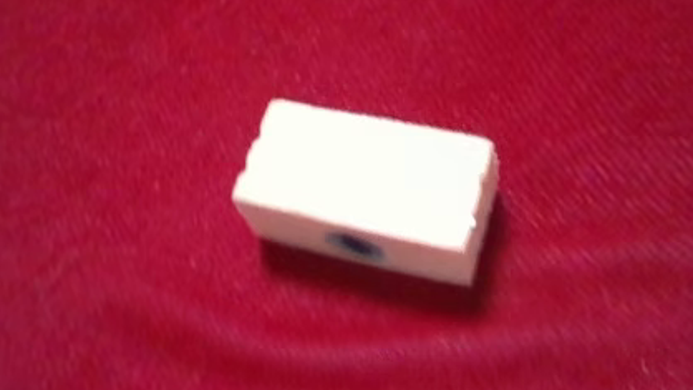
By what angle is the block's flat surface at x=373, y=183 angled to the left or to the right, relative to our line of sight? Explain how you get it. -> Normal (right, down, forward): (-0.21, -0.33, -0.92)
Result: left by 11°
